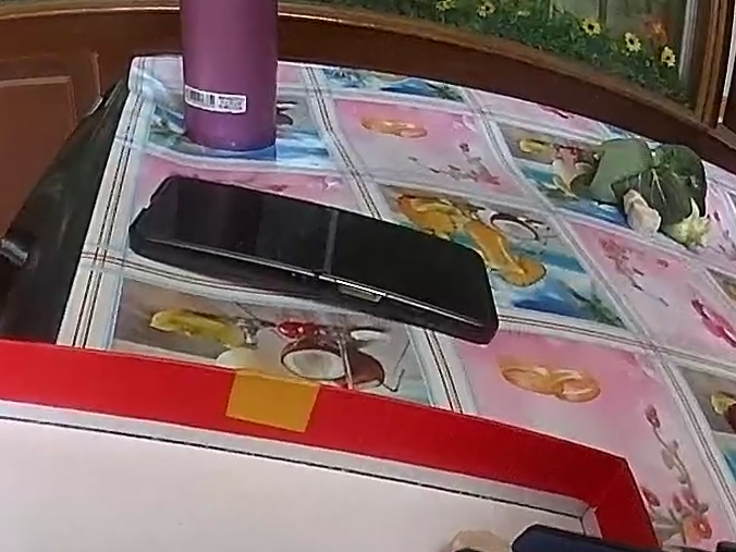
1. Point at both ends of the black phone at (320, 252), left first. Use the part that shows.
(132, 217) and (502, 304)
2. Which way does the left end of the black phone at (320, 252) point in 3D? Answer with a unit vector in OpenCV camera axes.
[-0.97, -0.21, -0.11]
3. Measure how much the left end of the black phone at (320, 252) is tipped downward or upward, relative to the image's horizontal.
Up by 13°.
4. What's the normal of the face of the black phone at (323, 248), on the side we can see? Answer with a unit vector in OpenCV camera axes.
[0.25, -0.83, -0.50]
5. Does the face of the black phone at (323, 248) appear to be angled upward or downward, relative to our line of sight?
Up.
